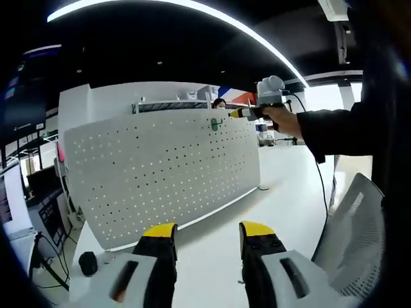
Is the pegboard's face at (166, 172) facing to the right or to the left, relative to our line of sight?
Right.
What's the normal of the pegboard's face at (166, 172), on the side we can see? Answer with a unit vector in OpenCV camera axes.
[0.55, 0.02, -0.83]
